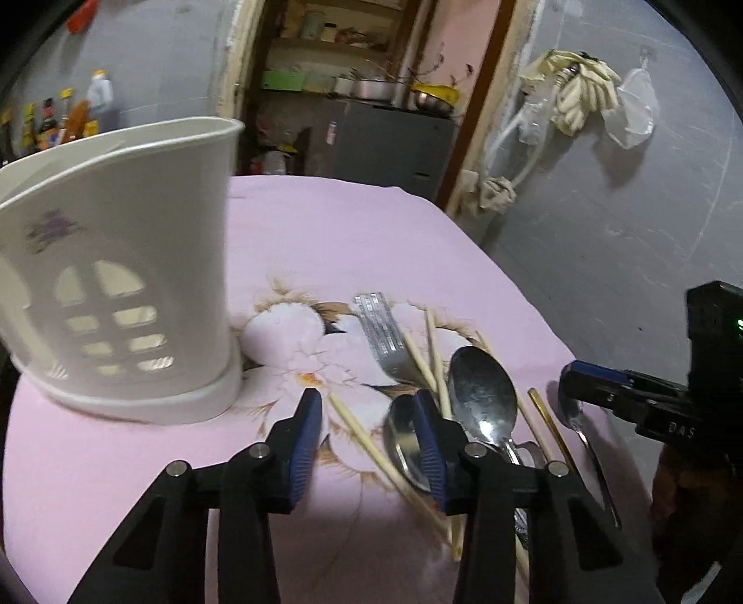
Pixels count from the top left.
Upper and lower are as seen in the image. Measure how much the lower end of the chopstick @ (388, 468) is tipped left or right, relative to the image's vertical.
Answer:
Right by 40°.
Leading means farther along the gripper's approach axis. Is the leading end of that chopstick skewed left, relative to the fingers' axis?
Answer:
Yes.
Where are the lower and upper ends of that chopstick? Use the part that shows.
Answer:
(450, 538) and (329, 394)
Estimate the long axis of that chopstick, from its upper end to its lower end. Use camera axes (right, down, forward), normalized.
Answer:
[0.61, 0.63, -0.47]
